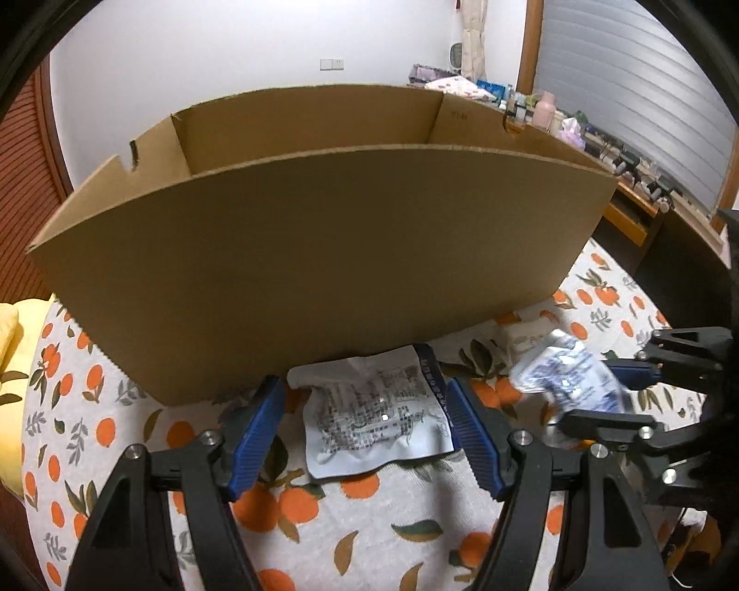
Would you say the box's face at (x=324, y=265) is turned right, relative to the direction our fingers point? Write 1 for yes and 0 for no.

1

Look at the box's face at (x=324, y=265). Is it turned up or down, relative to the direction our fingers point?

down

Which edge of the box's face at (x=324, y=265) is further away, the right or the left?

the right edge

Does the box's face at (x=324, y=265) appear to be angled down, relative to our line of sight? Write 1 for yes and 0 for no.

1

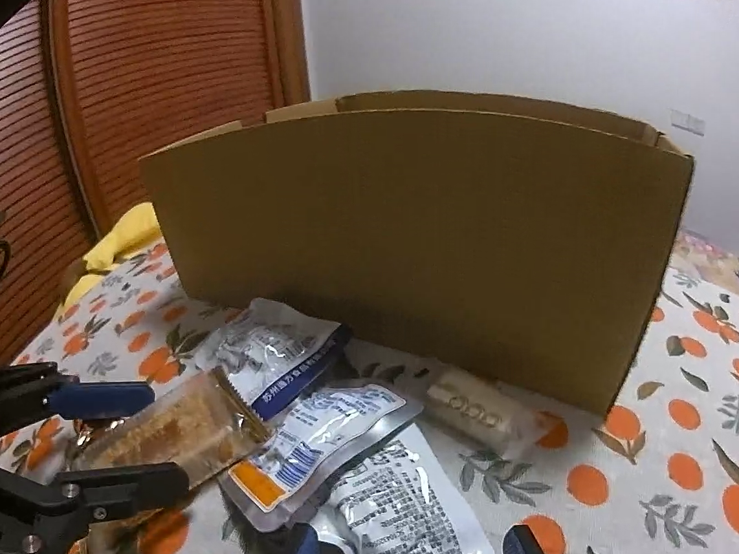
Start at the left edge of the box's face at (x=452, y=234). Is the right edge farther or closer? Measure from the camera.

closer

